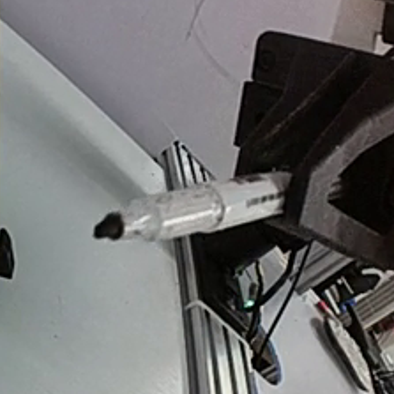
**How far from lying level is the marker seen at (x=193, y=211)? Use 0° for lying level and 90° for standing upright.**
17 degrees

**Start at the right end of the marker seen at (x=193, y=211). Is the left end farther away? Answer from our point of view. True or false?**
False

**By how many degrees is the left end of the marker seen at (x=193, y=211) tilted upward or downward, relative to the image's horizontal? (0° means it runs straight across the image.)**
Downward by 11 degrees

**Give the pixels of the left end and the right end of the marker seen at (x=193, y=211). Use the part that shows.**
(x=93, y=230) and (x=293, y=191)

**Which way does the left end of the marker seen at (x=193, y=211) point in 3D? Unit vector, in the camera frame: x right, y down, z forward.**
(-0.58, 0.10, -0.81)

